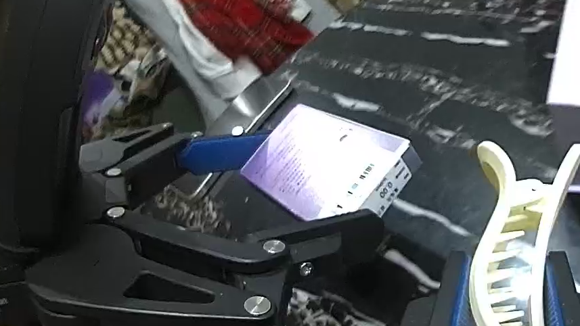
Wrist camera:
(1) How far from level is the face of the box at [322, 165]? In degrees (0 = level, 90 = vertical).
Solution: 5 degrees
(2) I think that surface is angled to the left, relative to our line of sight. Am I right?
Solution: yes
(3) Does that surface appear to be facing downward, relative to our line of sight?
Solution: no
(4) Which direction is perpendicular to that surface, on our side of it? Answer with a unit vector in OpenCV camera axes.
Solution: [-0.59, -0.59, -0.55]
